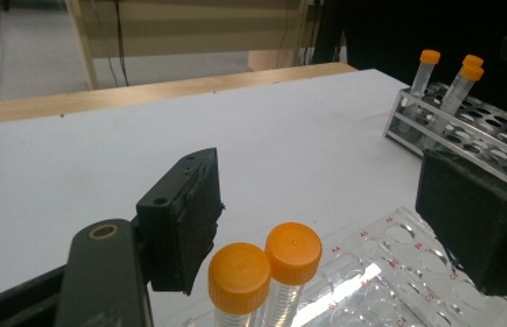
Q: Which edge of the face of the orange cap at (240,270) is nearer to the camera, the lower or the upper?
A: Lower
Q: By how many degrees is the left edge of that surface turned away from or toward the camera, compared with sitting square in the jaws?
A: Toward by 6°
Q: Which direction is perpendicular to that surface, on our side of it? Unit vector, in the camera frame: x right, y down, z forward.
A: [0.03, -0.79, -0.62]
